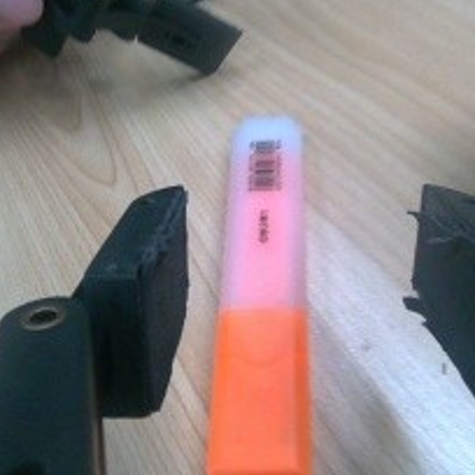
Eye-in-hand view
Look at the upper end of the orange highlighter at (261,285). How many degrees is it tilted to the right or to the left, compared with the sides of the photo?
1° to the right

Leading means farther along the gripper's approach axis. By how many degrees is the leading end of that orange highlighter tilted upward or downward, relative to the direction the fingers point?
32° upward

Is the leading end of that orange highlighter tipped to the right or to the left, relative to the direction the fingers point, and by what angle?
1° to the right

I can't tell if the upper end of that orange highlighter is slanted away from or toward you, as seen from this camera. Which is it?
Away from me

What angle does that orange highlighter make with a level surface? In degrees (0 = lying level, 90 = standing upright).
0°

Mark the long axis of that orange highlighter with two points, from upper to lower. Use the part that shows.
(263,117) and (258,474)

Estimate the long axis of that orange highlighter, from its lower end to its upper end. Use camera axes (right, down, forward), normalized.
(0.04, -0.82, 0.57)

